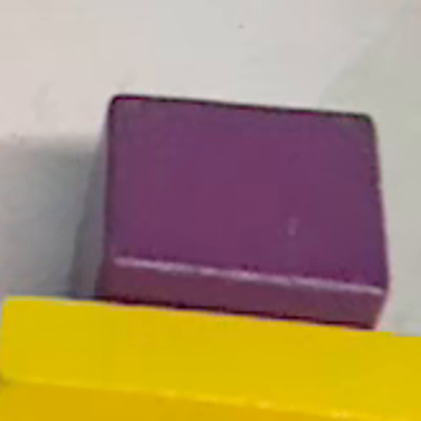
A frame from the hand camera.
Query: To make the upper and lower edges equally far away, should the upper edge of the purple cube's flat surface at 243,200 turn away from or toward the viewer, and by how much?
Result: Turn it toward the viewer by 54 deg.
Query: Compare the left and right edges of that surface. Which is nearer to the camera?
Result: The left edge.
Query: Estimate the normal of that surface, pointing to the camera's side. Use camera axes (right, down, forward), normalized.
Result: x=0.19, y=-0.79, z=-0.58
